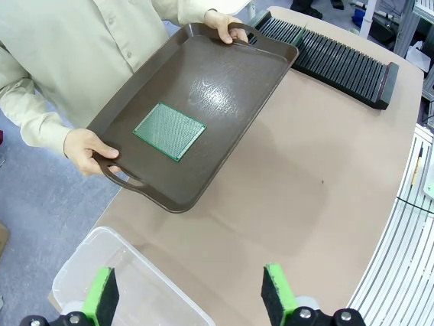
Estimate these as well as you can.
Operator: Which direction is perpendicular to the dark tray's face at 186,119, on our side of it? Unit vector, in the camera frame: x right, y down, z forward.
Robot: [-0.19, -0.42, -0.89]
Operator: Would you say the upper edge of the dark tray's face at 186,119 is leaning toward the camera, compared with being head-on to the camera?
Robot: no
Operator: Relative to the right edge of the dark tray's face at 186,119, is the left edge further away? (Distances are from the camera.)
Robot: yes
